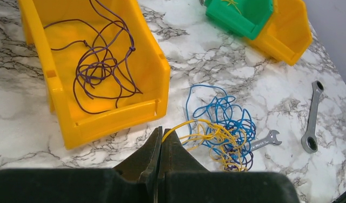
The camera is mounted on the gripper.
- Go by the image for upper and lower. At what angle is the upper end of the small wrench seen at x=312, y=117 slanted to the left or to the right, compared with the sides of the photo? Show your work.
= Ends: upper x=318, y=80; lower x=306, y=152
Result: 10 deg right
